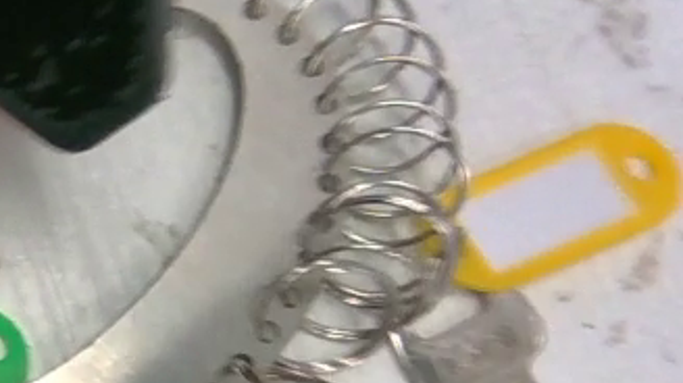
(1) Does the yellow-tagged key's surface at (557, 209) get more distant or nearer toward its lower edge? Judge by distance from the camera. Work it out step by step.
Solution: Normal (right, down, forward): x=0.41, y=-0.28, z=-0.87
Result: Nearer
